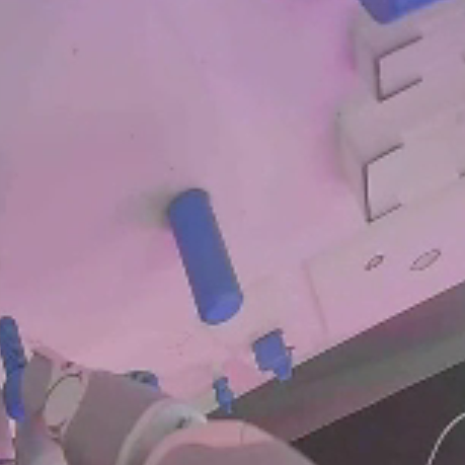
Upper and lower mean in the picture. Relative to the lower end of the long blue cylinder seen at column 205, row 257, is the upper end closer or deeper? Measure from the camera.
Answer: Deeper
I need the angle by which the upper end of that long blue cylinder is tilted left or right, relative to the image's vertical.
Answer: 19° left
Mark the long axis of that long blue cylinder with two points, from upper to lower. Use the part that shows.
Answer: column 182, row 193 and column 226, row 321
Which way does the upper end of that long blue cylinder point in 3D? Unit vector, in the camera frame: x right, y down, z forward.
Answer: [-0.35, -0.76, 0.54]
